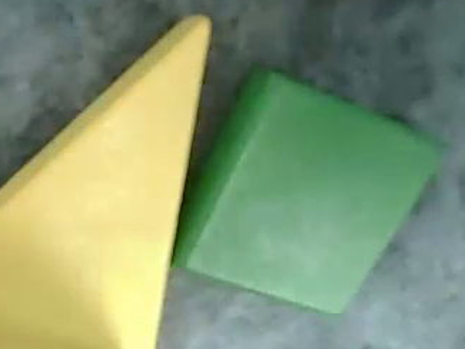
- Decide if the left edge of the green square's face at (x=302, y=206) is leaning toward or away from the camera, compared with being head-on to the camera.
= Toward the camera.
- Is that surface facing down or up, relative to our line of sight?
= Down.
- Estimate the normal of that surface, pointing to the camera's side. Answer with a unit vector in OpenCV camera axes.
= [0.40, 0.24, -0.88]
